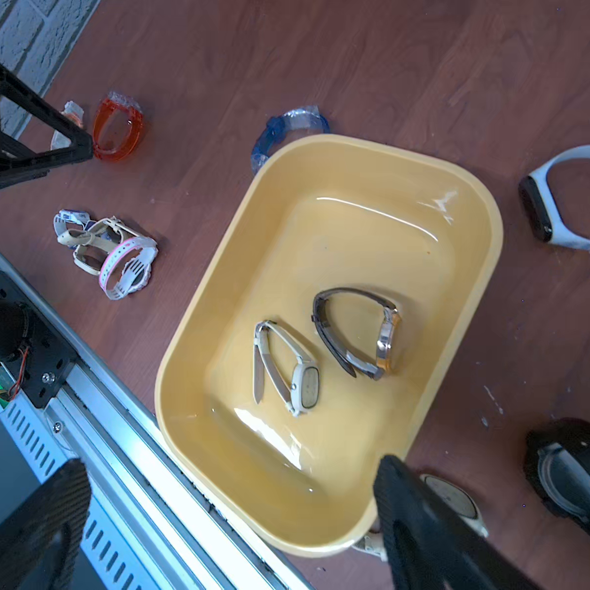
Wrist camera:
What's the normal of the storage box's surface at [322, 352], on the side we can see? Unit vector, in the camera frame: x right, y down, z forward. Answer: [-0.18, -0.24, -0.95]
